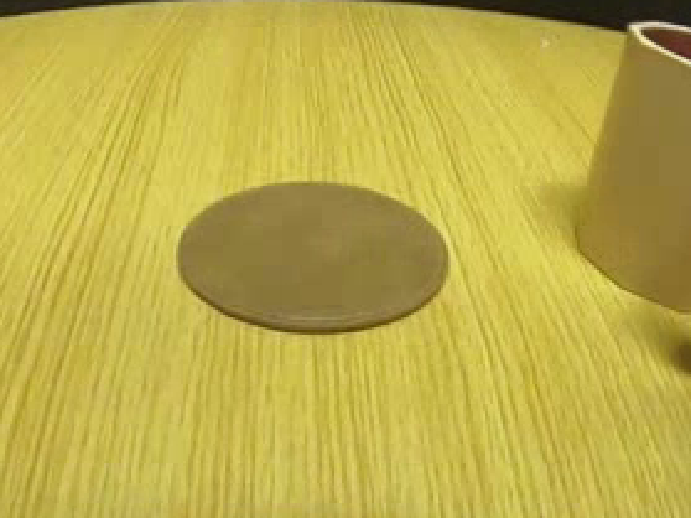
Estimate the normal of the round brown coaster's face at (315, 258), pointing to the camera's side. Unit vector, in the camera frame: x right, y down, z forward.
x=0.07, y=-0.80, z=-0.59
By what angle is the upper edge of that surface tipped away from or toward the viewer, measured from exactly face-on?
53° away
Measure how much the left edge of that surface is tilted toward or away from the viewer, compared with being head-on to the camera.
4° toward
